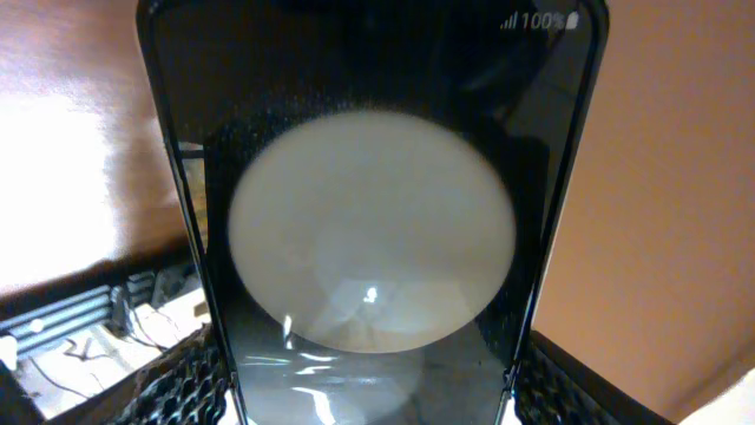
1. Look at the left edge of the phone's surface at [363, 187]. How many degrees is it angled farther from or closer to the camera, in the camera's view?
4 deg farther.
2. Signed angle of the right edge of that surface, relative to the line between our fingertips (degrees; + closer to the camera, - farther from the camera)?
1
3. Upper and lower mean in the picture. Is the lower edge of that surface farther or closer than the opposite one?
Farther.
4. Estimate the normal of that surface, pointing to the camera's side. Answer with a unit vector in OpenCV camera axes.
(-0.03, 0.43, -0.90)
